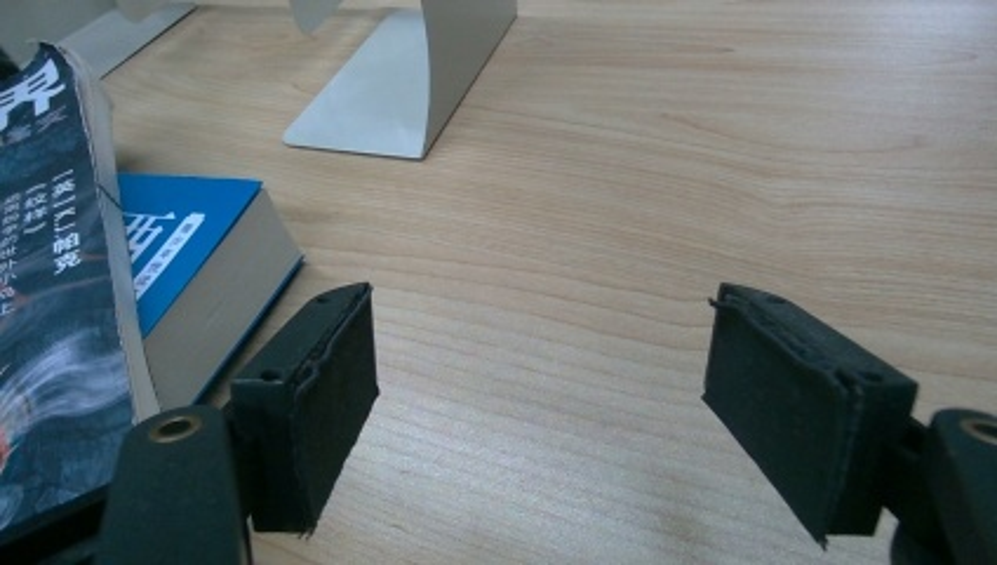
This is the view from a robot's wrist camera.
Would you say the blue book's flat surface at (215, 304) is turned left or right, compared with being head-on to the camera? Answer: Right
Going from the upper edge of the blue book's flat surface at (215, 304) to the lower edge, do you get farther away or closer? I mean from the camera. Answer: Farther away
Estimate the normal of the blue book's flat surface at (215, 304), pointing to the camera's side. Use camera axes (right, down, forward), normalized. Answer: (0.96, 0.21, -0.20)
